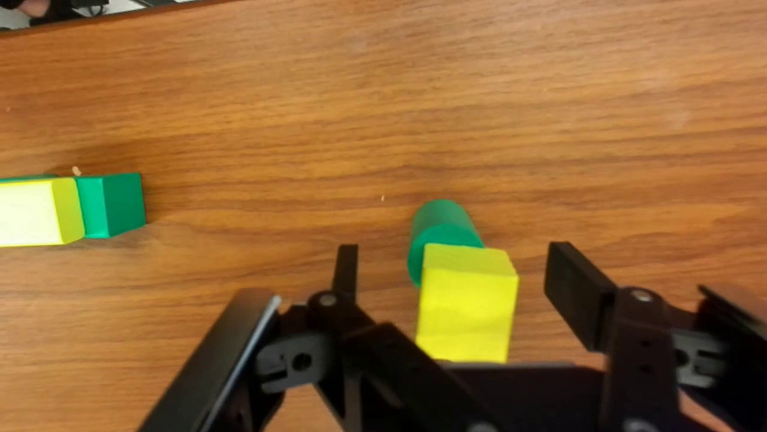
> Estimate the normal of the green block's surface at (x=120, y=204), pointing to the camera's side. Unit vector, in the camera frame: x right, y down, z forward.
x=1.00, y=-0.01, z=-0.09
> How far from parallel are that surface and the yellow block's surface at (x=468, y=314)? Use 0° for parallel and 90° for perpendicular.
89 deg
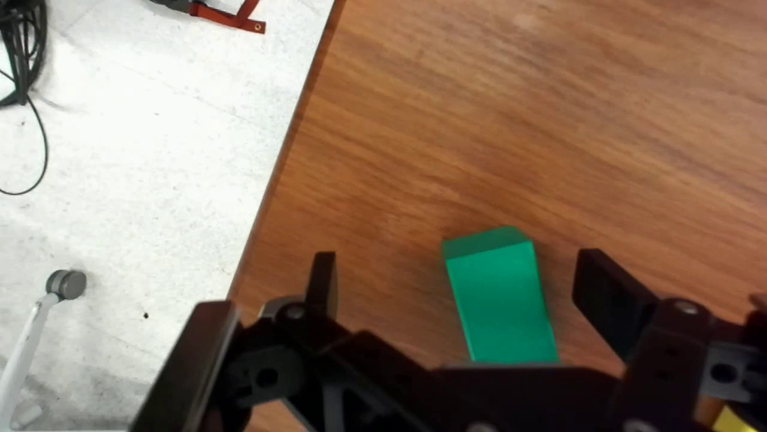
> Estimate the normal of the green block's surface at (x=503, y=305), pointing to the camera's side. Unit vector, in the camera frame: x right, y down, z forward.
x=-0.17, y=0.10, z=-0.98
